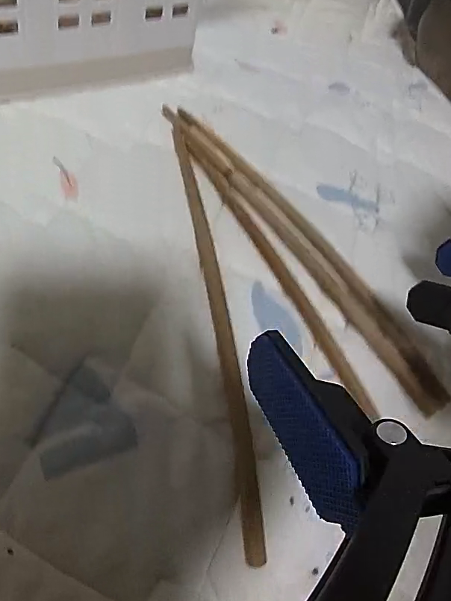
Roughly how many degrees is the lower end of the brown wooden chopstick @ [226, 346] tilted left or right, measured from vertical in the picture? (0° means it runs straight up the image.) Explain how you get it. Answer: Ends: lower [254, 567]; upper [173, 124]
Result: Right by 10°.
